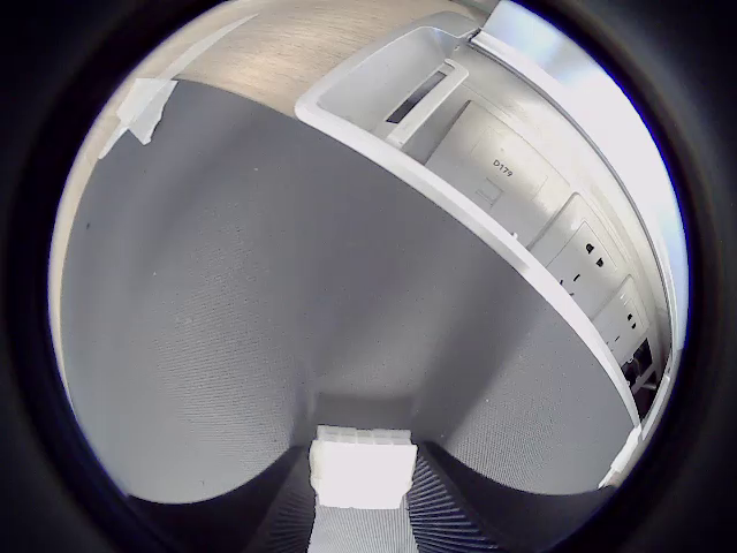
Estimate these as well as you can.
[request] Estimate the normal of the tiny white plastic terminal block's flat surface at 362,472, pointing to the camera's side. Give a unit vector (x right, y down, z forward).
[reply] [0.02, -0.01, -1.00]
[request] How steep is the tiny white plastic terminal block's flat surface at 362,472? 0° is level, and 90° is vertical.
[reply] 2°
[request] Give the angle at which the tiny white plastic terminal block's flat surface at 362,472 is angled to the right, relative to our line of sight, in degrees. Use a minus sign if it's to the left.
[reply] 0
